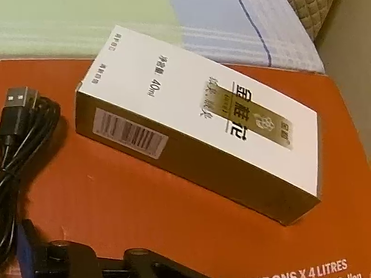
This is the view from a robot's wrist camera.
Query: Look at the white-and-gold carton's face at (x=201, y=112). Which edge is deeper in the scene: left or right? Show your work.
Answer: Normal (right, down, forward): (0.32, -0.51, -0.80)
Result: The right edge
